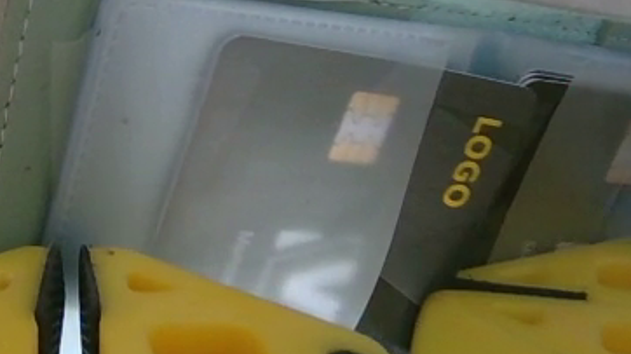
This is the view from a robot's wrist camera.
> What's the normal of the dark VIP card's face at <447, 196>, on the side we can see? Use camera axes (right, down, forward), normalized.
[0.51, 0.48, -0.71]
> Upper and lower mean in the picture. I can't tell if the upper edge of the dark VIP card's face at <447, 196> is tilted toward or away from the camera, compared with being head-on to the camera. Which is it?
Toward the camera
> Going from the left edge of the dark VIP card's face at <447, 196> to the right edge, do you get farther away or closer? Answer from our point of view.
Farther away
